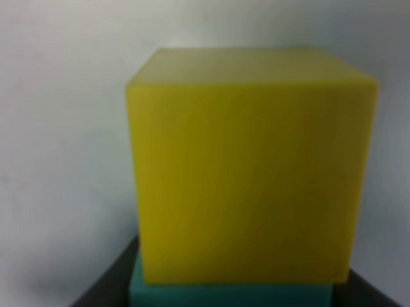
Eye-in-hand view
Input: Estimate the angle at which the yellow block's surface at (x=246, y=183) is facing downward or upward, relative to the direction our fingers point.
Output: downward by 1 degree
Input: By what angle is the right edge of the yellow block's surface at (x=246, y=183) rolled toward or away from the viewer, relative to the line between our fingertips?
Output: 0 degrees
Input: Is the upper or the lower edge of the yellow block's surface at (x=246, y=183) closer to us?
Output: the upper edge
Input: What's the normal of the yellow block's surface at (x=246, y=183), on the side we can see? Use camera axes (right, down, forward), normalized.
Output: x=0.00, y=0.40, z=-0.92
